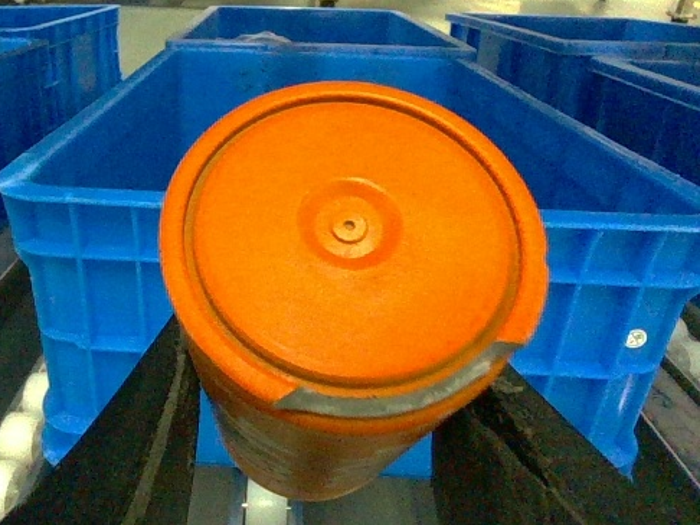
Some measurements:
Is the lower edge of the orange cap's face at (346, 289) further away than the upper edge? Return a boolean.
false

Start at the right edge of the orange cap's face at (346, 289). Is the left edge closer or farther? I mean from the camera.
closer

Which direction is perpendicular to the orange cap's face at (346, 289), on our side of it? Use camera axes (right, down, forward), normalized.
[0.14, -0.25, -0.96]

